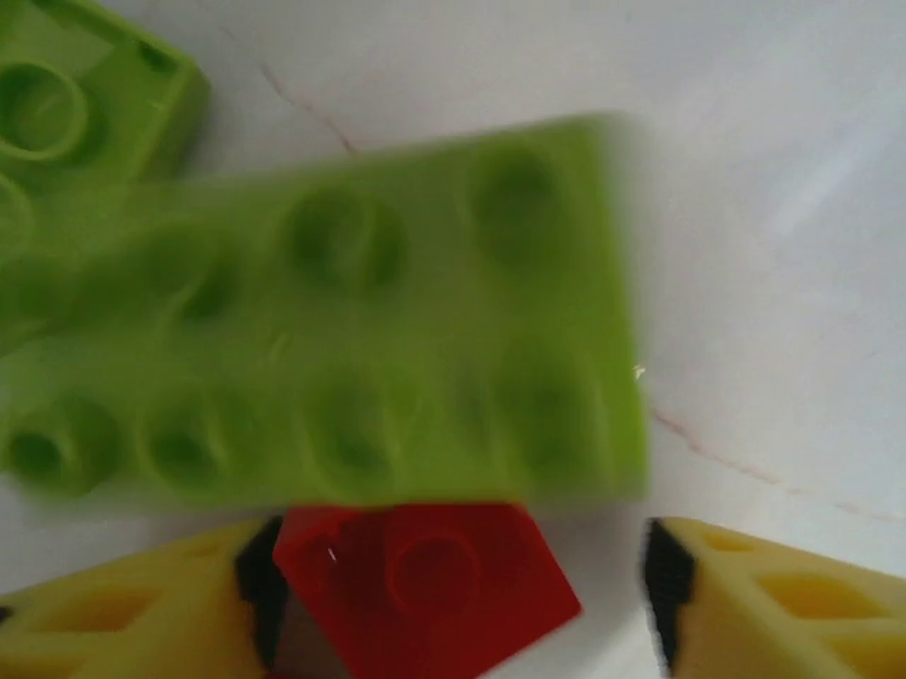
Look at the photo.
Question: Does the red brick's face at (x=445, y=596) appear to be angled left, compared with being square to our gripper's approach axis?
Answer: nope

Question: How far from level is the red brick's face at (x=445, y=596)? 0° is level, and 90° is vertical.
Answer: 5 deg

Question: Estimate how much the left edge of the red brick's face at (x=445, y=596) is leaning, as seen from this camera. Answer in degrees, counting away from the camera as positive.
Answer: -6

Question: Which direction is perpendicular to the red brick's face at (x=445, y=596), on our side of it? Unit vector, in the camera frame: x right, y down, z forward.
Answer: [0.11, 0.03, -0.99]

